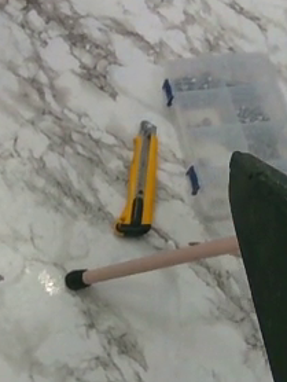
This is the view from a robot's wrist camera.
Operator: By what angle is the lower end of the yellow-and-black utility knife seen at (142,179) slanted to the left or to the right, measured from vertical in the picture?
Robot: 7 deg to the left
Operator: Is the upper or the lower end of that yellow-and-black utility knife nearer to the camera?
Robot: the lower end
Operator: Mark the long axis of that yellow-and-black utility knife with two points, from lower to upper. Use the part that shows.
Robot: (135,238) and (149,122)
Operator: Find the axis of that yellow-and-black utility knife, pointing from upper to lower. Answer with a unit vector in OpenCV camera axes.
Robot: (-0.11, 0.89, -0.44)
